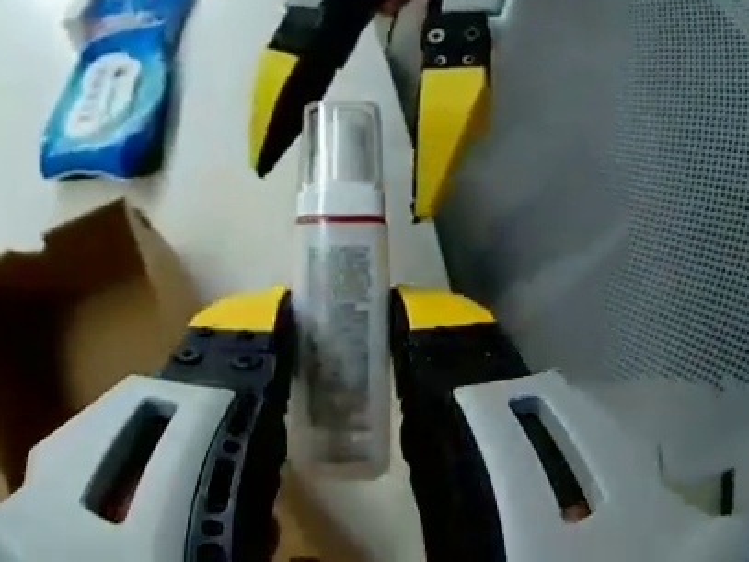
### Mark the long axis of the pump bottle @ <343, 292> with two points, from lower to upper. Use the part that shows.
<349, 479> and <337, 100>

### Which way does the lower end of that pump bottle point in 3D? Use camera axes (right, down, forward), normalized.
(0.05, 0.99, -0.09)

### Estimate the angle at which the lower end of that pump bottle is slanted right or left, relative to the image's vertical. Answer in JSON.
{"direction": "right", "degrees": 2}

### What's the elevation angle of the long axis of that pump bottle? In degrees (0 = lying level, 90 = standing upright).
11°.

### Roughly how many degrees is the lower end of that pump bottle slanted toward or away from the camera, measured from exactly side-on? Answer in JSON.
{"direction": "toward", "degrees": 5}

